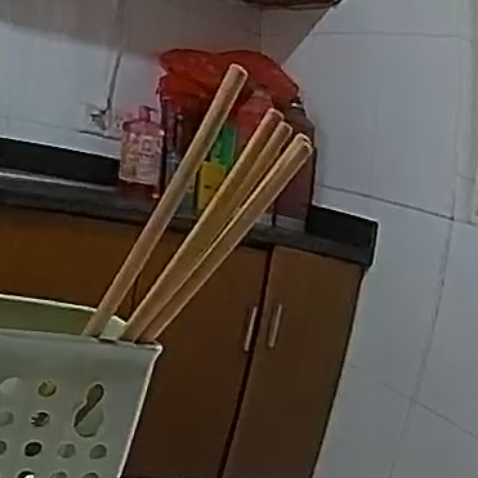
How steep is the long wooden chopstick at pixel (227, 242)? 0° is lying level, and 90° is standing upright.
62 degrees

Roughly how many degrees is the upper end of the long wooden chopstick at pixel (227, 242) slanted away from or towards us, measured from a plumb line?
3 degrees away

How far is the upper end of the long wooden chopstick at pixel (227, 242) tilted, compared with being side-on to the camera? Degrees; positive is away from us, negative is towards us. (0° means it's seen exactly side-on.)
0

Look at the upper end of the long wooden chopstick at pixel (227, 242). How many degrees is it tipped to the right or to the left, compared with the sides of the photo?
38 degrees right

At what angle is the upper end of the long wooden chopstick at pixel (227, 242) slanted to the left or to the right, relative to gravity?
28 degrees right

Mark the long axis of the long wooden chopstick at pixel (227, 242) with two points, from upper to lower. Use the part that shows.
(306, 136) and (141, 345)

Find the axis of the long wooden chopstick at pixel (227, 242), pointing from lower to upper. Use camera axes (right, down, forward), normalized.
x=0.66, y=-0.76, z=0.01

